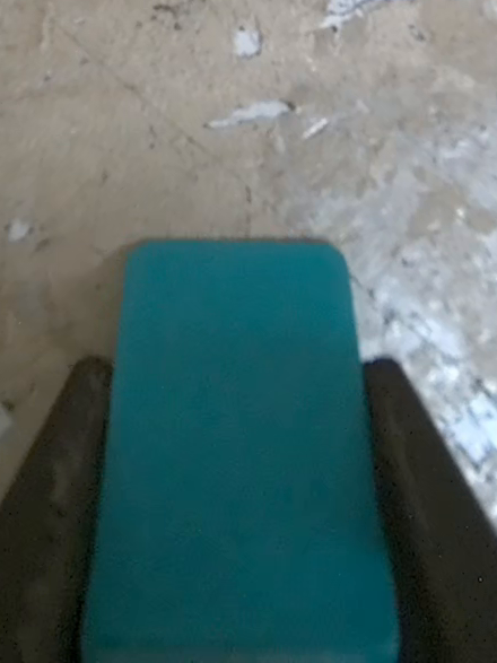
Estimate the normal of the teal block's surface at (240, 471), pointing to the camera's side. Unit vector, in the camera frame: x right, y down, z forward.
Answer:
(0.09, -0.45, -0.89)
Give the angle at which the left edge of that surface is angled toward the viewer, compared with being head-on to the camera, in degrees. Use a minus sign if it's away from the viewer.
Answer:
5
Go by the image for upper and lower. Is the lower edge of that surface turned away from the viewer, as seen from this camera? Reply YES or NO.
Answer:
NO
